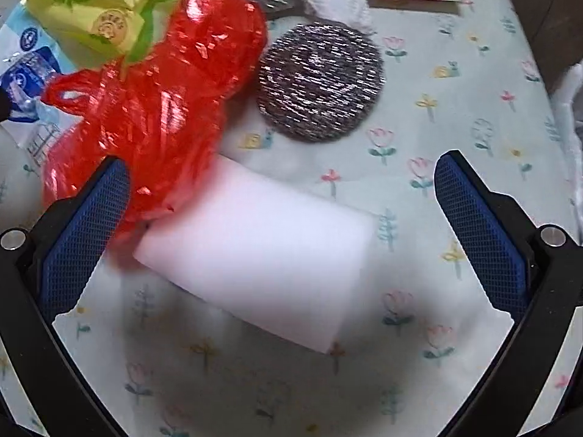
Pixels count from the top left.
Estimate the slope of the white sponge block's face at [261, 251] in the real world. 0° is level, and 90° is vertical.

3°

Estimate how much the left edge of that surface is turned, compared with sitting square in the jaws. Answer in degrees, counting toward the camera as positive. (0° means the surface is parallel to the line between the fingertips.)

-5

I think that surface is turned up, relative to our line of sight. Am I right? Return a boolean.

True

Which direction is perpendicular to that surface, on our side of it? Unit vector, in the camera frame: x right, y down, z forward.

x=-0.07, y=-0.23, z=-0.97

